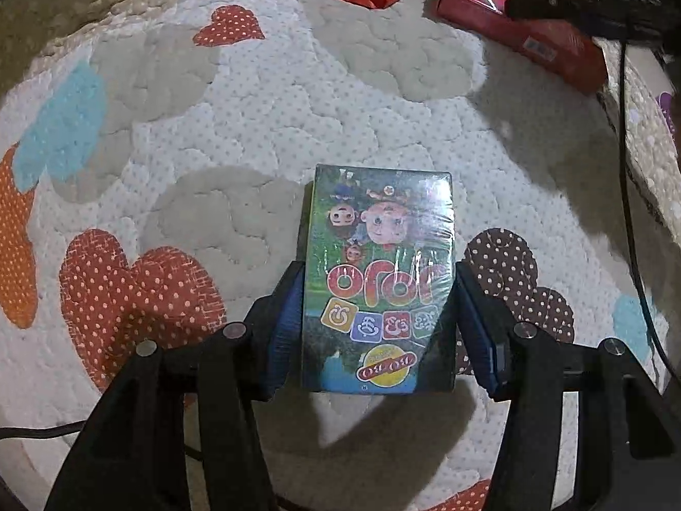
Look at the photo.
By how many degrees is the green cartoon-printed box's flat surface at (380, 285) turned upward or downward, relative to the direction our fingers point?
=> 36° up
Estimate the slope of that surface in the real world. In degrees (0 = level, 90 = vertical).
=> 8°
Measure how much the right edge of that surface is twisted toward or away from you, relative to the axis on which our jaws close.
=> 3° away
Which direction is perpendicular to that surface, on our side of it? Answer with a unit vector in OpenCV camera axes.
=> [-0.05, -0.14, -0.99]
